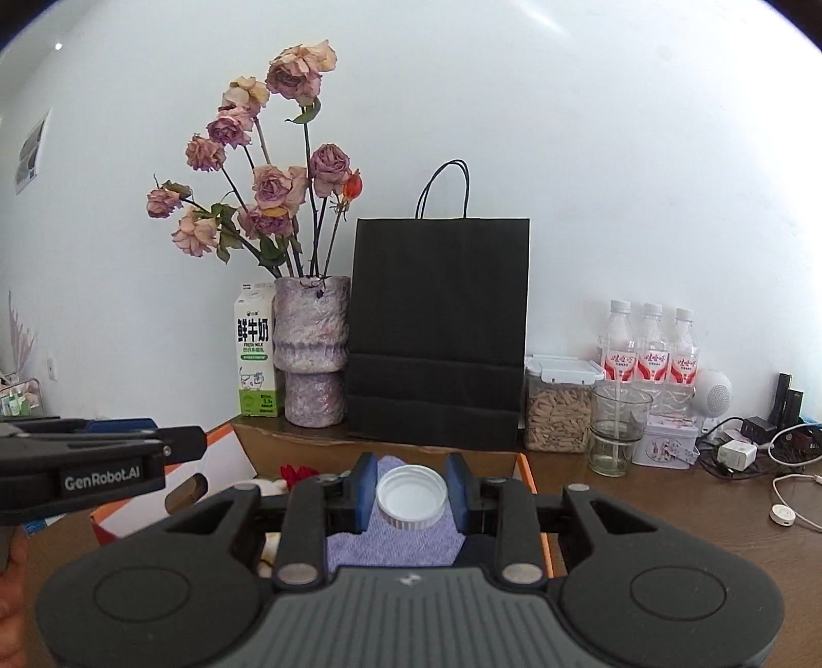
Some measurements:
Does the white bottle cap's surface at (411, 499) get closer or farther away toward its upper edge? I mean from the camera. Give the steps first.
Normal (right, down, forward): [0.00, -0.75, -0.66]
Result: Farther away
